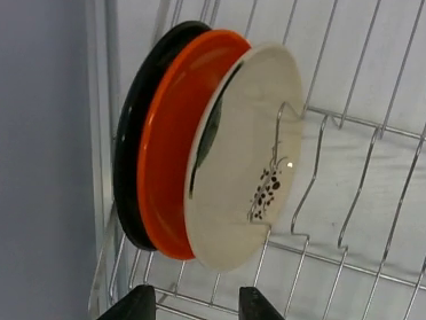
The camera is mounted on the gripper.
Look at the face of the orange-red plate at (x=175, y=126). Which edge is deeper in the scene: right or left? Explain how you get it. Normal (right, down, forward): (0.81, 0.10, -0.58)
Result: right
